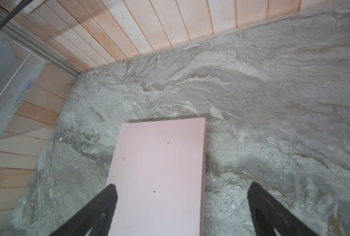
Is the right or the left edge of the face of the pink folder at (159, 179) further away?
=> Left.
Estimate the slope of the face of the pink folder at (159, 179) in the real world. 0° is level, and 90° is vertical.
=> 0 degrees.
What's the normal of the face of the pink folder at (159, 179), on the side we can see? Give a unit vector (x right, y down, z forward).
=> (-0.44, -0.38, -0.81)
